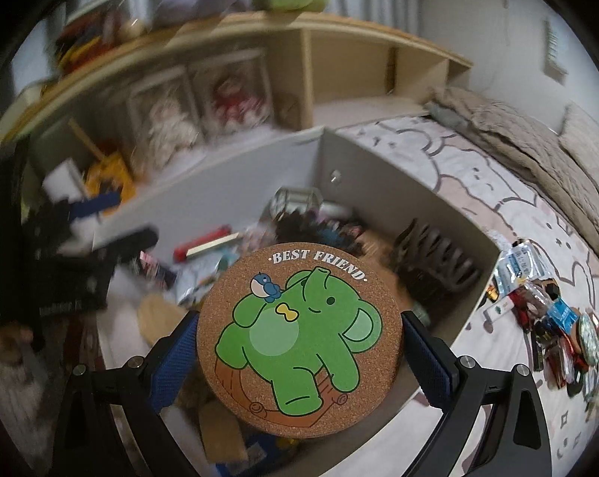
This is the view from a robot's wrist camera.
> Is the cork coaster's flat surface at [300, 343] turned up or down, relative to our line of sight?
Up.
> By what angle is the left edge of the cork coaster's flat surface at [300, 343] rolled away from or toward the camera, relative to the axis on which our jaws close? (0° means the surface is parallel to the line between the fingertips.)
Away from the camera by 1°.
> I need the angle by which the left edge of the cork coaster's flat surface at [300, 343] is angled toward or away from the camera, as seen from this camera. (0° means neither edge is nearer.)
Away from the camera by 1°.
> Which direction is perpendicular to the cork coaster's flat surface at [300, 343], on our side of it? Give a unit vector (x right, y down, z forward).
(-0.02, -0.59, -0.81)
